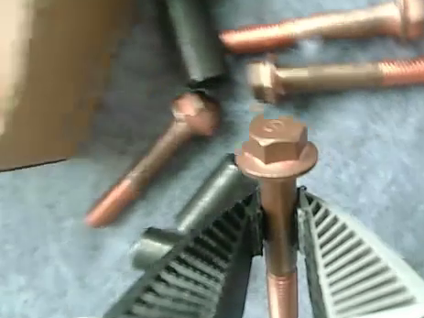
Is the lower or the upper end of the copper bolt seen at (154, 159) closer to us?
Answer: the upper end
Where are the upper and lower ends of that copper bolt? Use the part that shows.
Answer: (210, 98) and (92, 227)
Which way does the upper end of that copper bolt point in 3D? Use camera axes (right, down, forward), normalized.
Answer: [0.62, -0.65, -0.44]
